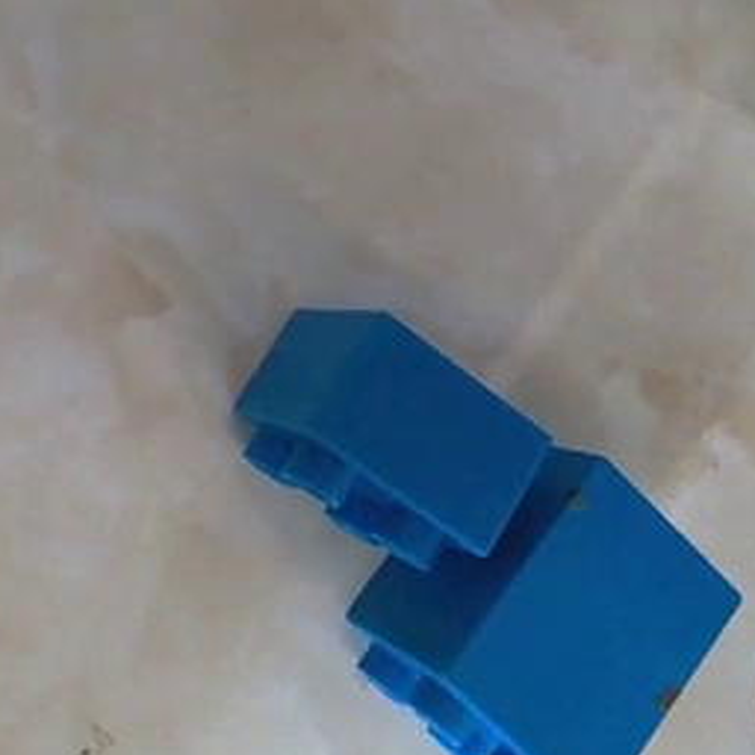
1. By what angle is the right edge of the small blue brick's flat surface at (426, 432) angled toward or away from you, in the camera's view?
away by 28°
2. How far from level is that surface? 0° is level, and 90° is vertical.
1°
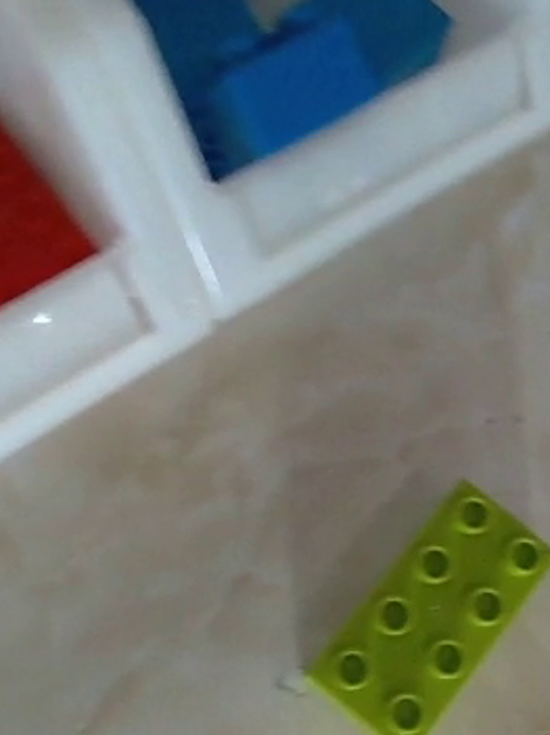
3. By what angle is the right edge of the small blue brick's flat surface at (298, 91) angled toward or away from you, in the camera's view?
away by 19°
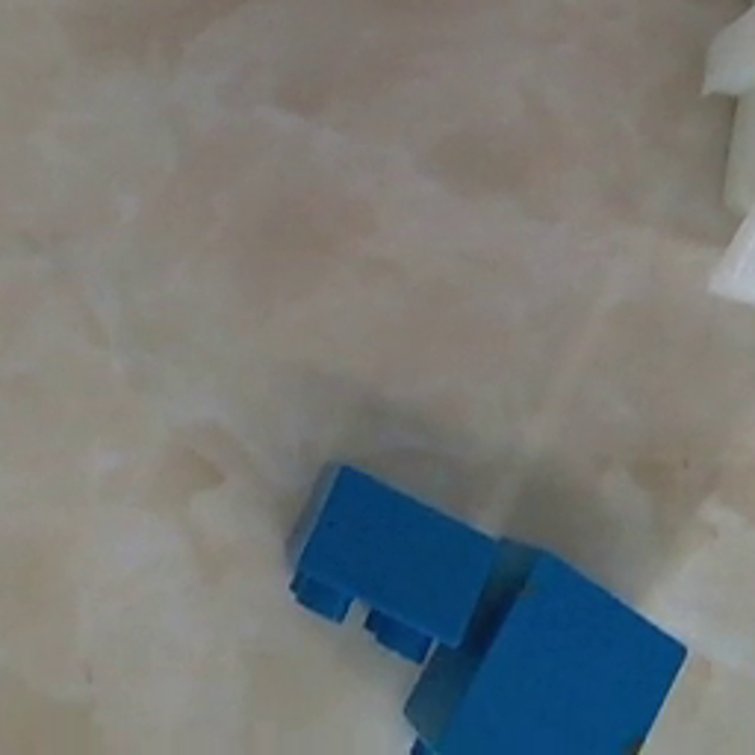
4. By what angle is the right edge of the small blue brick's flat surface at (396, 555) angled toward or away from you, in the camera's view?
away by 8°
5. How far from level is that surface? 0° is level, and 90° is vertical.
1°
